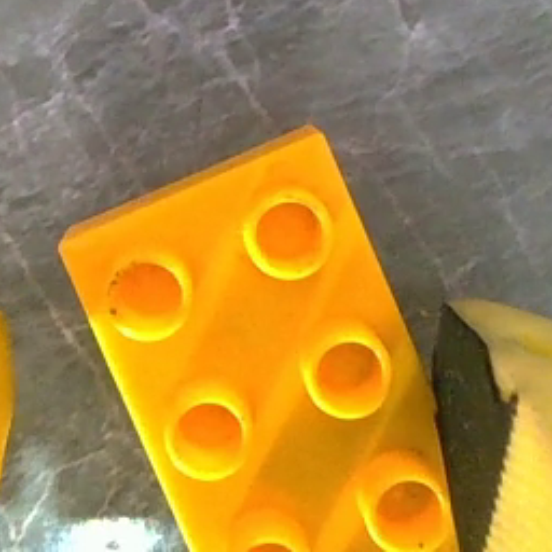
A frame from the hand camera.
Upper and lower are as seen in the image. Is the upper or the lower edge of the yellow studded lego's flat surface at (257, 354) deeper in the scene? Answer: Lower.
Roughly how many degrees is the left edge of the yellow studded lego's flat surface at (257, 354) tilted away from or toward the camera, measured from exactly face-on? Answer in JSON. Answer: {"direction": "toward", "degrees": 5}
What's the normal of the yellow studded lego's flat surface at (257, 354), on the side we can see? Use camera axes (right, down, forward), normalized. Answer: [0.10, 0.26, -0.96]
